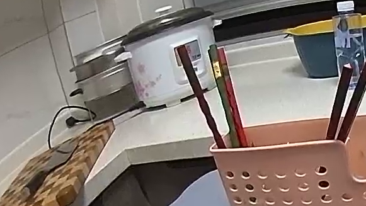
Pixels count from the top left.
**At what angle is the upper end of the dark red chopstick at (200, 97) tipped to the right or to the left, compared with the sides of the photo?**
22 degrees to the left

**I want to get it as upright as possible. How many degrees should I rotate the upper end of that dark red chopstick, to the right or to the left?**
Turn it 6 degrees to the right

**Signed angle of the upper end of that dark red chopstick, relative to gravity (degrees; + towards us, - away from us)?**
-6

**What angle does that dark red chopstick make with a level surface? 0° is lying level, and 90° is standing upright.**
81 degrees

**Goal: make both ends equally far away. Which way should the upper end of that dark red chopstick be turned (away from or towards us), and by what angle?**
Turn it 5 degrees away from us

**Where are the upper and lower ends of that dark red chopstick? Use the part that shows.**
(180, 45) and (222, 149)

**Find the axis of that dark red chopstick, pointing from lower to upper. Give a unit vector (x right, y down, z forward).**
x=-0.43, y=-0.90, z=-0.08

